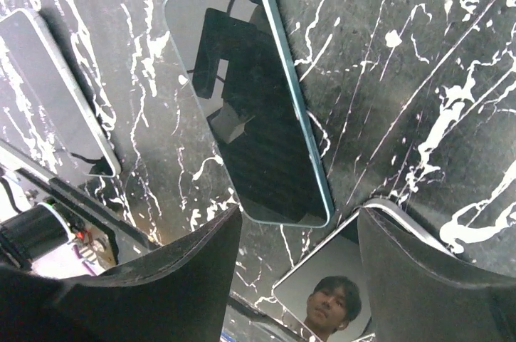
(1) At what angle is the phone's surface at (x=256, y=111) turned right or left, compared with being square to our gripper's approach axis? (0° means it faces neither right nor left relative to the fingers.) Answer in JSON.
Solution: {"direction": "left", "degrees": 31}
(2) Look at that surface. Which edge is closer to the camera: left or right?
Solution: the right edge
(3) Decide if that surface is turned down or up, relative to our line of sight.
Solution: down
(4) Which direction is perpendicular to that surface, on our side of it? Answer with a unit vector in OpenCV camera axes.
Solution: (-0.60, 0.43, -0.67)
